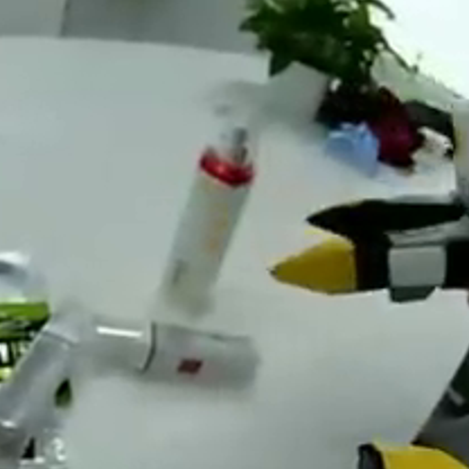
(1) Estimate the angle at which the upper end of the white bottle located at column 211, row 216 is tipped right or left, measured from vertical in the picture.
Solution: 18 deg right
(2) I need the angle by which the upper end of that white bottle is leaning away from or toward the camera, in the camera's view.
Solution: 25 deg toward
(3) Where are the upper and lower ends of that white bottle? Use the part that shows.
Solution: column 239, row 125 and column 180, row 307
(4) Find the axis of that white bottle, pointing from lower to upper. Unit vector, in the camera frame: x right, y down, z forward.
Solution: x=0.31, y=-0.85, z=-0.42
